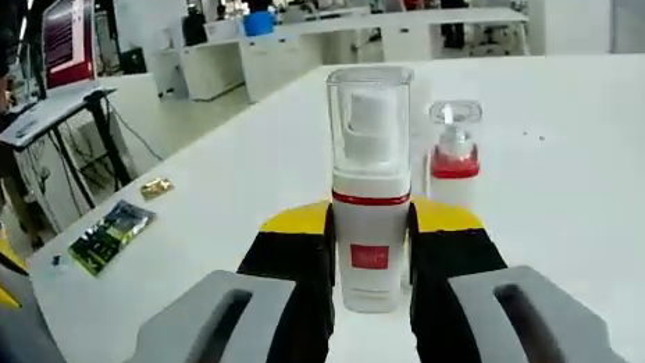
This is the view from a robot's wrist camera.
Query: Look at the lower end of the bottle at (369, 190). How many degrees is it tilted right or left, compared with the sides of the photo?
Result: 0 degrees
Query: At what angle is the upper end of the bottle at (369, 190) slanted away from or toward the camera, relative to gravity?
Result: 4 degrees away
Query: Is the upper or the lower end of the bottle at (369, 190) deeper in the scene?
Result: lower
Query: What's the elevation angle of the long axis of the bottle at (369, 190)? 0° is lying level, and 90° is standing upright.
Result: 82 degrees
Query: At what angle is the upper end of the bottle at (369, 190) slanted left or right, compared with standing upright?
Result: 7 degrees right
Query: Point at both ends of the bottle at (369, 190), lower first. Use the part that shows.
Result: (370, 312) and (368, 66)
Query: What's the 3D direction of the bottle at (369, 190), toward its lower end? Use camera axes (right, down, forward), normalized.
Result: [0.06, 0.85, 0.52]
